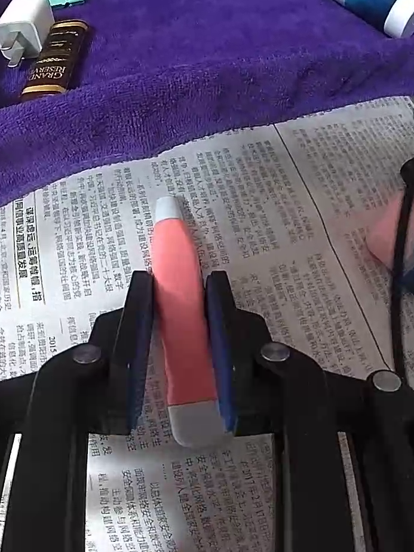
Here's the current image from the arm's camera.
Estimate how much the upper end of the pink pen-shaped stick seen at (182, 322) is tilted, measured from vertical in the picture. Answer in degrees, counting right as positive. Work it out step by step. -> Ends: upper (168, 196); lower (198, 447)
Result: -7
